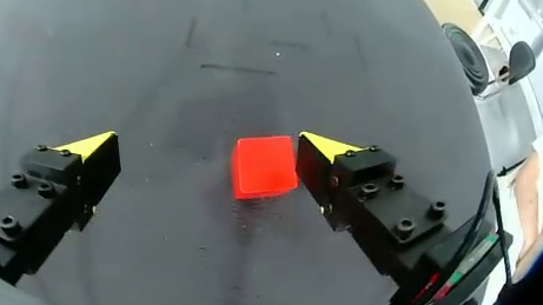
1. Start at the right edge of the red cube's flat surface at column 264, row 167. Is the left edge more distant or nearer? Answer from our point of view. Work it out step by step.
Normal (right, down, forward): [0.24, -0.30, -0.92]
Result: nearer
